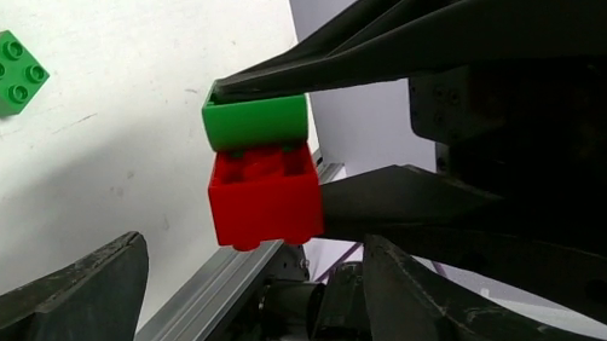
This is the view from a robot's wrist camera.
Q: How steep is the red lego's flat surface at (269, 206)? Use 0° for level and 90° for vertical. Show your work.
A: Normal (right, down, forward): [0.11, 0.41, -0.90]
Up: [0.90, -0.03, -0.42]
Result: 62°
